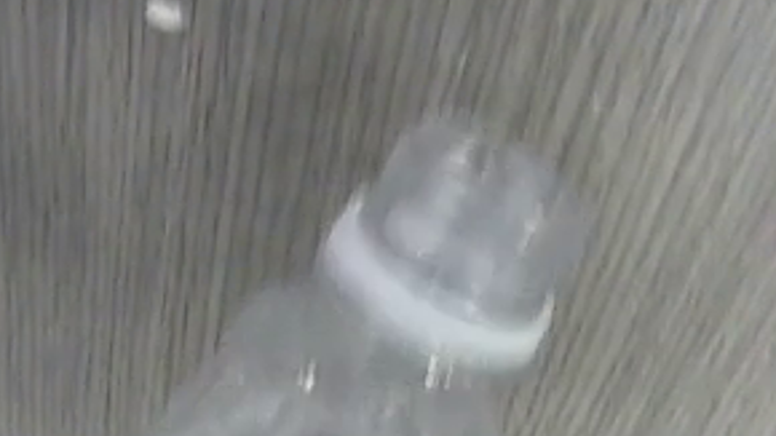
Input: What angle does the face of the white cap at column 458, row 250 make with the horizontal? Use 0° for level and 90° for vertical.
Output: 7°
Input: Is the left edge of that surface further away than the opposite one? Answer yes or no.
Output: No
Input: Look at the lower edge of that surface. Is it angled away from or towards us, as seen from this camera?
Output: Away from us
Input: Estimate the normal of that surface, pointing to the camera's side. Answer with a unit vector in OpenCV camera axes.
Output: [0.08, 0.44, -0.89]
